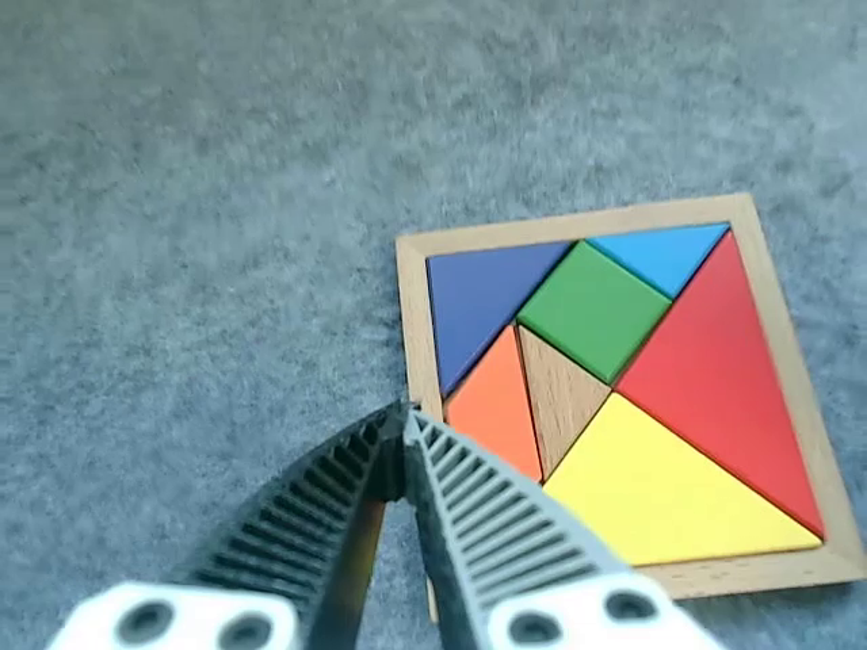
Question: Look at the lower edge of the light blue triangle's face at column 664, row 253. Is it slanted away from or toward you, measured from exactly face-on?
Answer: Toward

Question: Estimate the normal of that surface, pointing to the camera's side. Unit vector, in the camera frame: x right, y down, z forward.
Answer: [-0.08, -0.37, -0.93]

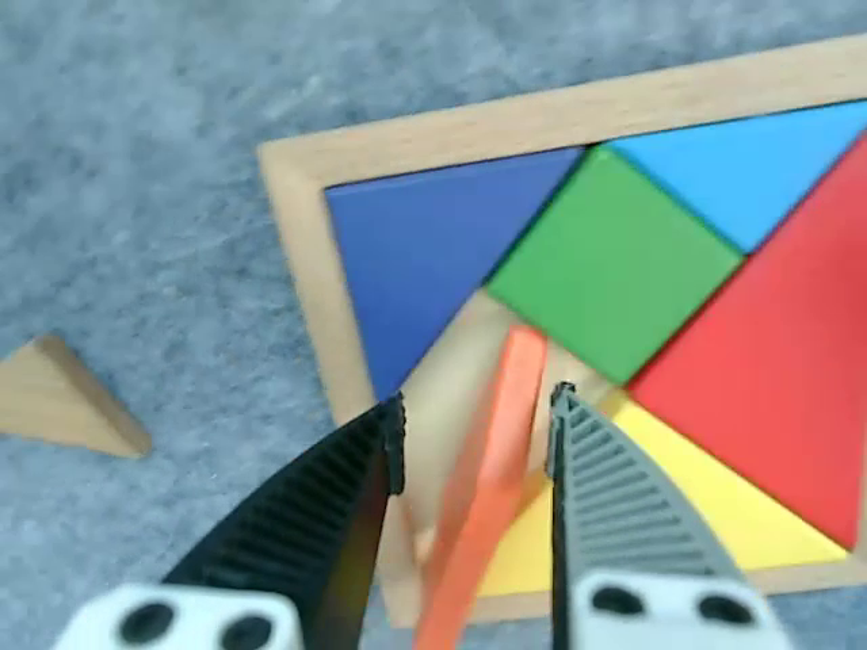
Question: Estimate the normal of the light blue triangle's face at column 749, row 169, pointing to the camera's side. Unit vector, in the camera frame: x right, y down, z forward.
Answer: [-0.04, 0.32, -0.95]

